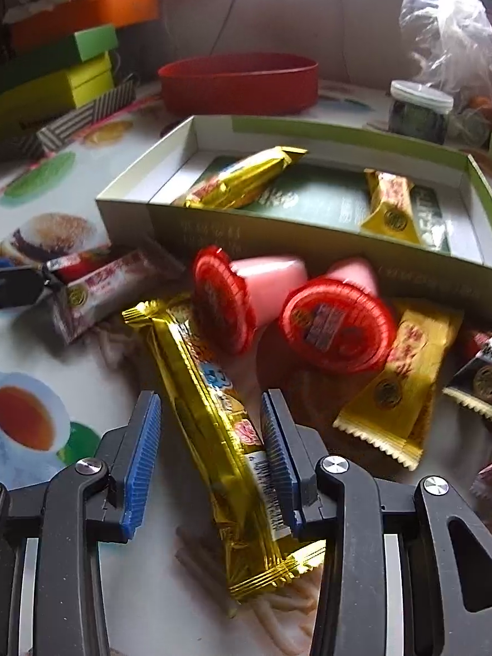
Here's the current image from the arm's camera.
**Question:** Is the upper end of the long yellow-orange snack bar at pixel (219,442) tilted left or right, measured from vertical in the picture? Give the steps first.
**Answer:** Ends: upper (160,295); lower (282,584)
Result: left

